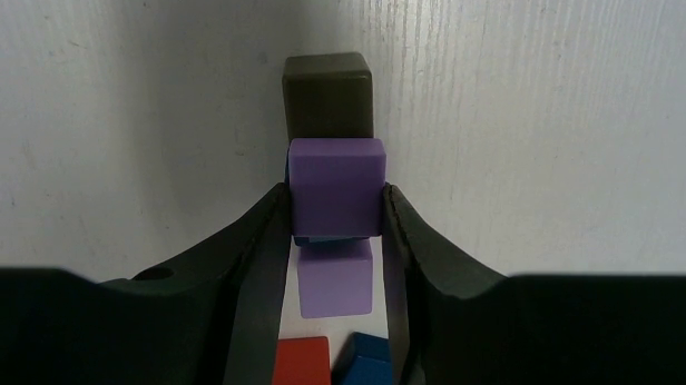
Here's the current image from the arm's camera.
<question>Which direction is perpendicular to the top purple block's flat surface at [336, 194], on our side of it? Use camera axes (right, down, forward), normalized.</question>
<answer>(-0.01, 0.44, -0.90)</answer>
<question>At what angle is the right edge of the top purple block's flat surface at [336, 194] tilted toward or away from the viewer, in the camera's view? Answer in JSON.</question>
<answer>{"direction": "toward", "degrees": 2}</answer>
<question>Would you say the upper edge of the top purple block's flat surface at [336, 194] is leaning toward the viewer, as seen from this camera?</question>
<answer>Yes</answer>
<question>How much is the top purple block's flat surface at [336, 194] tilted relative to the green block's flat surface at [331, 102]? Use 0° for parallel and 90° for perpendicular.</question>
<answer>3°</answer>
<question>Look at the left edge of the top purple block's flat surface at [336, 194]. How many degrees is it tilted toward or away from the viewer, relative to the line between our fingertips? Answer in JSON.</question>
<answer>{"direction": "toward", "degrees": 1}</answer>
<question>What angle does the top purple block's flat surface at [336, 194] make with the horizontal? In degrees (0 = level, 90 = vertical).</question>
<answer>6°</answer>
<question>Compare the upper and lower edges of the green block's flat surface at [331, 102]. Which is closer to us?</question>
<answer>Upper</answer>
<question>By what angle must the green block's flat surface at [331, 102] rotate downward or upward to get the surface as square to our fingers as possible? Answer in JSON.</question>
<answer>{"turn": "down", "degrees": 31}</answer>
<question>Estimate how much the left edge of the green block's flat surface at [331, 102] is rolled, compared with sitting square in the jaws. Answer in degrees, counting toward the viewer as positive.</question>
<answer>4</answer>
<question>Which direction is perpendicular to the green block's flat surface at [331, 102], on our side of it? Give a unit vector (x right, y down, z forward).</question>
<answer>(0.03, 0.45, -0.89)</answer>
